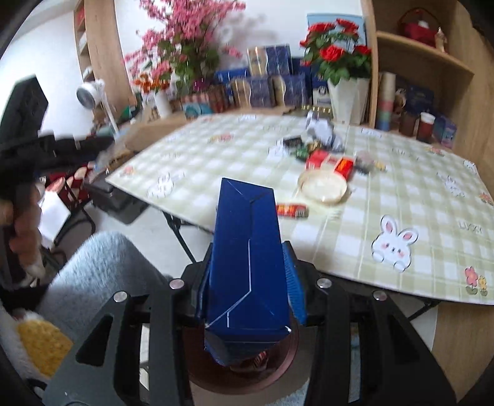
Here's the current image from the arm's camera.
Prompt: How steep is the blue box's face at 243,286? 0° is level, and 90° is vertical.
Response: 21°

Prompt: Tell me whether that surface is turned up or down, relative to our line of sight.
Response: Up

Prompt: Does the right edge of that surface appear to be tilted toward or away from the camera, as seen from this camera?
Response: Away

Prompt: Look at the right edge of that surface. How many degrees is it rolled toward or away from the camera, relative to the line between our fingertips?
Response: 12° away

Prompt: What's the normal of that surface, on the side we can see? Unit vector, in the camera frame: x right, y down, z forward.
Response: [0.20, -0.79, -0.58]

